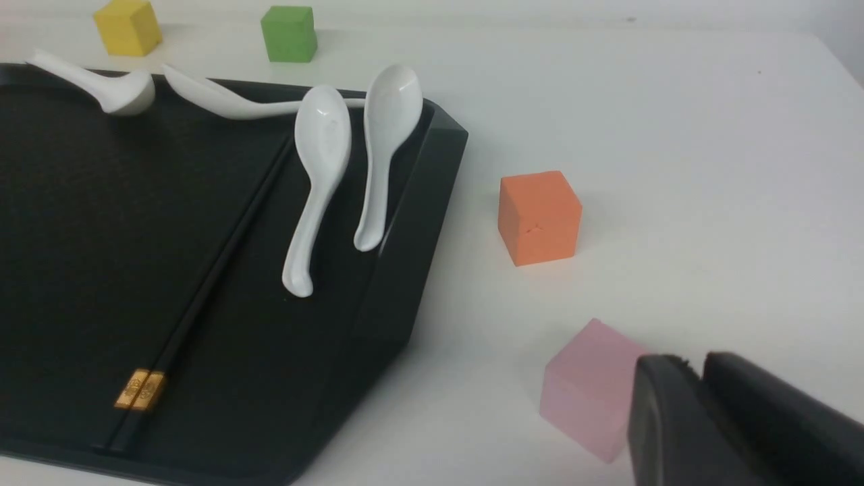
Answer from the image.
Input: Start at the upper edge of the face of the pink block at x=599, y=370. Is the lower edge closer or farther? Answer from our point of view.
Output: closer
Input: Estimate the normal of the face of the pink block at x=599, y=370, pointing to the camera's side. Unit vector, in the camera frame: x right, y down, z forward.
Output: x=-0.04, y=-0.76, z=-0.65
